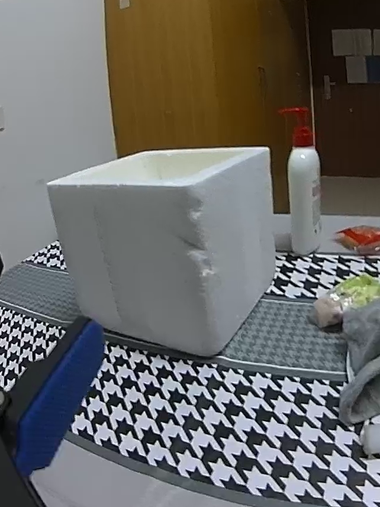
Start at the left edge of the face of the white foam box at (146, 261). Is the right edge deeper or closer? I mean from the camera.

closer

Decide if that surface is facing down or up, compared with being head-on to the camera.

down

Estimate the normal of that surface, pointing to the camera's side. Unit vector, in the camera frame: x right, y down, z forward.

x=-0.49, y=0.41, z=-0.77

